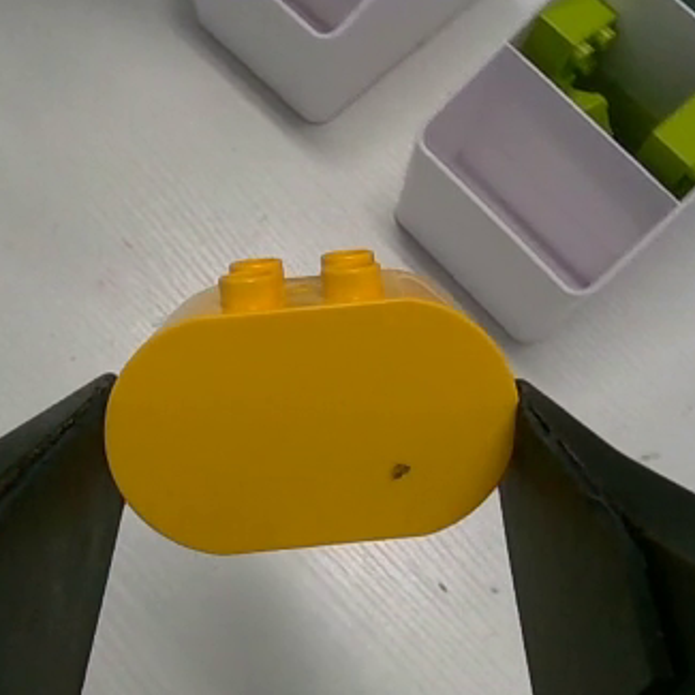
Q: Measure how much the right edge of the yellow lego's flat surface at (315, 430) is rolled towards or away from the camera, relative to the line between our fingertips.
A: 3° away.
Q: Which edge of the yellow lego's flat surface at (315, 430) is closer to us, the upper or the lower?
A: Upper.
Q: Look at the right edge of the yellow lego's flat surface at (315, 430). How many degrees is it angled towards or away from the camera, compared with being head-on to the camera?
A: 0°.
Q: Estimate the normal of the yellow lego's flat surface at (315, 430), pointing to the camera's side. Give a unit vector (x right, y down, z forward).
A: [0.04, 0.23, -0.97]
